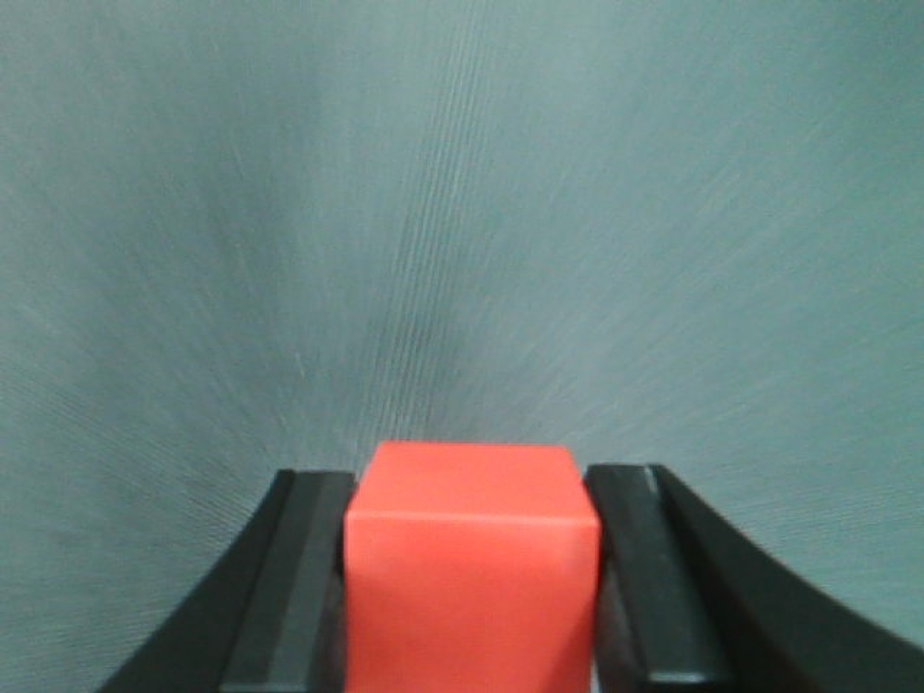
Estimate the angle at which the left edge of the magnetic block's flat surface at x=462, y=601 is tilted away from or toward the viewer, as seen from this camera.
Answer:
2° away
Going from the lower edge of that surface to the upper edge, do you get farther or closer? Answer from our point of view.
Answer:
closer
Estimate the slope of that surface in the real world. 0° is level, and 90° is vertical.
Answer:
23°
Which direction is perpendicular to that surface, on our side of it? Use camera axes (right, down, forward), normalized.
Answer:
[-0.04, 0.20, -0.98]
